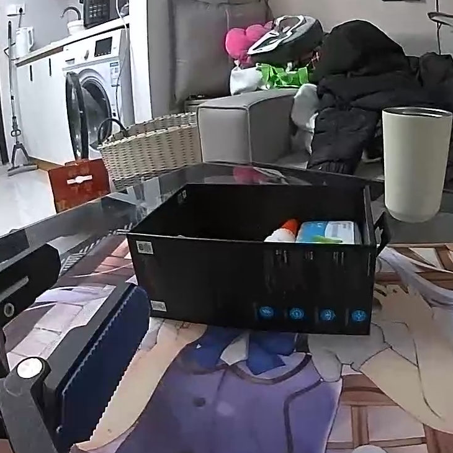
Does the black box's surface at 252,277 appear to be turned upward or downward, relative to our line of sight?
downward
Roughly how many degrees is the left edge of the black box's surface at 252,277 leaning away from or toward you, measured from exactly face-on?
away from me by 16 deg
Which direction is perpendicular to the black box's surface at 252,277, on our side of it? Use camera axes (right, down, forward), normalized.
(-0.29, 0.41, -0.86)
